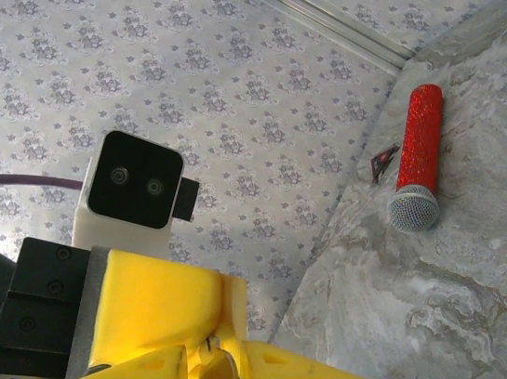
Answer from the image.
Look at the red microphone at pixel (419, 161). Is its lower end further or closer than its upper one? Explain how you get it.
Ends: lower (410, 233); upper (429, 85)
Axis, upper to lower (right, down, forward): [-0.31, 0.73, -0.60]
Result: Closer
